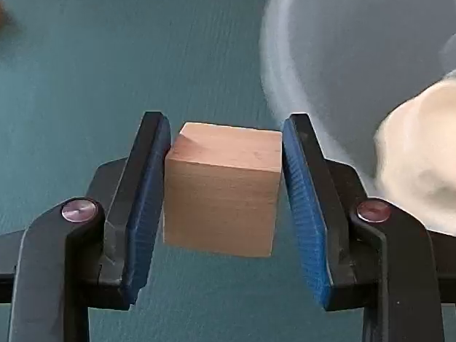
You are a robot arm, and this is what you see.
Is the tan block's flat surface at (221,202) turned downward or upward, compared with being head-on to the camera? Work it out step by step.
Normal (right, down, forward): (-0.12, 0.51, -0.85)
Result: Down.
